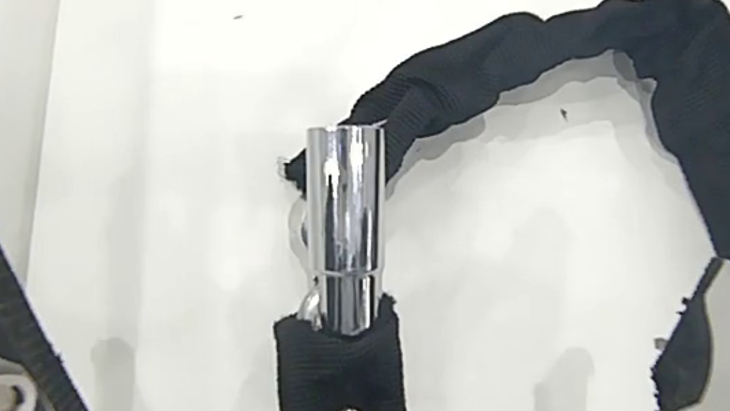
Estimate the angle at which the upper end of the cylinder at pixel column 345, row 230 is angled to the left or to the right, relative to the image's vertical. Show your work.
Ends: upper column 344, row 125; lower column 346, row 335
Result: 1 degree left.

